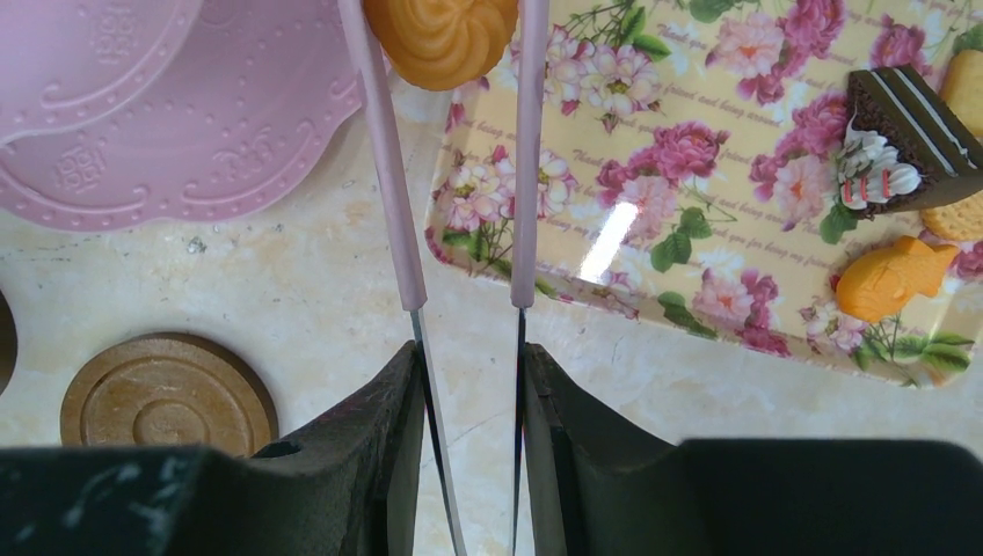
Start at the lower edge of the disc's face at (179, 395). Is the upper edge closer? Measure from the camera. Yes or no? yes
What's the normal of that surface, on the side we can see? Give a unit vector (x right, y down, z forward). (0.02, 0.27, -0.96)
